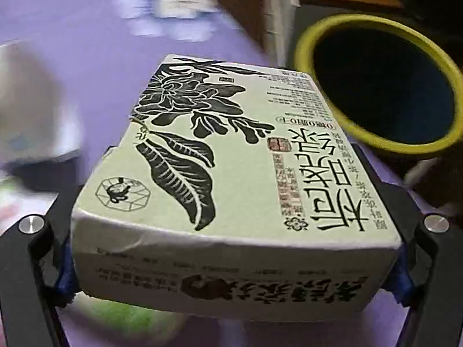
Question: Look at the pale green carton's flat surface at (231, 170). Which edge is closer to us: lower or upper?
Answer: lower

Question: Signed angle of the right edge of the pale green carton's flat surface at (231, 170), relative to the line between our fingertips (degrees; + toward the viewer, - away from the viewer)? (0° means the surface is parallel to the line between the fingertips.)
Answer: -6

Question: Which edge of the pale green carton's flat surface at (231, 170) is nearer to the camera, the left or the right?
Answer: left

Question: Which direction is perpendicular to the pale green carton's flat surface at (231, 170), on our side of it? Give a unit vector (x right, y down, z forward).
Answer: (0.12, -0.81, -0.57)

